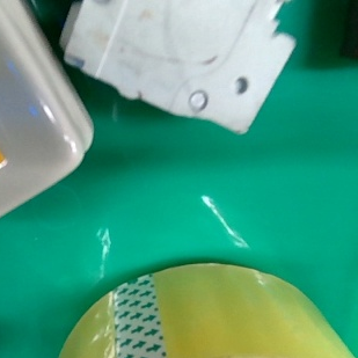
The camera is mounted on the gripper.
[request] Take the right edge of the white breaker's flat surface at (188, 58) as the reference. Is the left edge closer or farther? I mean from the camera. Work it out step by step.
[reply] Normal (right, down, forward): x=0.20, y=0.31, z=-0.93
Result: closer
